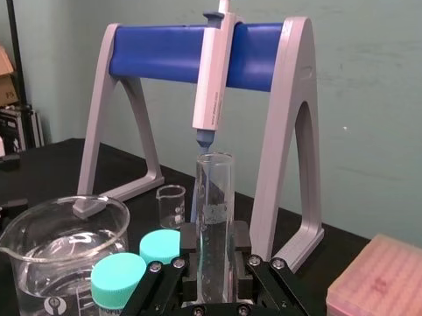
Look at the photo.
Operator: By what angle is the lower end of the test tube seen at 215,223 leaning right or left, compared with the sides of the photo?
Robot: left by 1 degree
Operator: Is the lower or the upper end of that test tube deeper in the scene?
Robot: lower
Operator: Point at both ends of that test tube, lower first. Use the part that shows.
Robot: 214,303 and 216,152
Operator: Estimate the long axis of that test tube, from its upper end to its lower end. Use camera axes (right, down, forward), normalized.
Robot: x=-0.01, y=0.98, z=0.17
